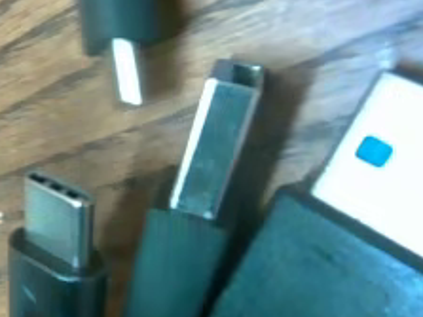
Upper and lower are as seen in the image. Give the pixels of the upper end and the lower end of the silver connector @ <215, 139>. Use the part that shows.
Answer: <240, 61> and <191, 214>
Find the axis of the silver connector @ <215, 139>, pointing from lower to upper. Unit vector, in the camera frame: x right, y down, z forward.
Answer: (0.28, -0.95, -0.14)
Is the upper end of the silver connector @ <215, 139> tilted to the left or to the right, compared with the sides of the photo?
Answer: Right.
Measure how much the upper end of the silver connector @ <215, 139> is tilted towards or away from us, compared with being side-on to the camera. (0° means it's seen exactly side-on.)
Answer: 6° towards.
